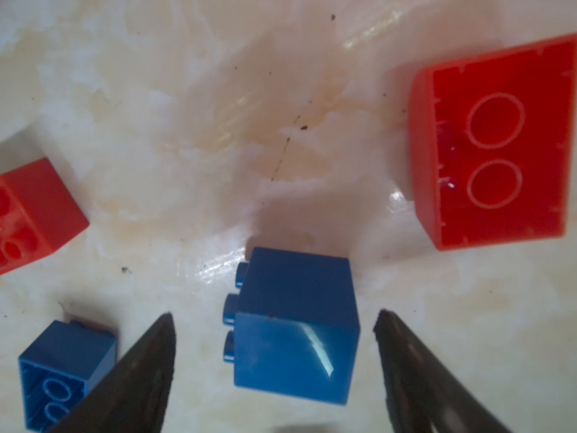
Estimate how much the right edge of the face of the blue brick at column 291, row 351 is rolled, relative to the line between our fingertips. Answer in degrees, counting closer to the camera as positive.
7
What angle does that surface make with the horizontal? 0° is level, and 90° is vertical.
3 degrees
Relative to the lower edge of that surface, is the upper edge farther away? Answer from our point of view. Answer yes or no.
No
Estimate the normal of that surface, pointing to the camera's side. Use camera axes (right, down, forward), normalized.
x=-0.07, y=0.44, z=-0.90
